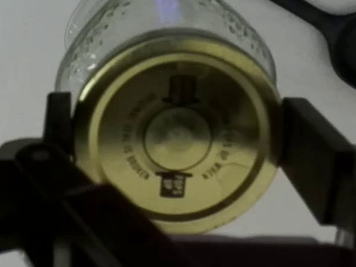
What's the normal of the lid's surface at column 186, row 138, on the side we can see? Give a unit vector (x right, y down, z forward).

x=0.14, y=0.30, z=-0.94

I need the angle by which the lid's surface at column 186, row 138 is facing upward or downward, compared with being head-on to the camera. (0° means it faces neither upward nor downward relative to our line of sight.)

18° down.

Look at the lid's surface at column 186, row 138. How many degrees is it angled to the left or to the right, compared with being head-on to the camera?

10° right.

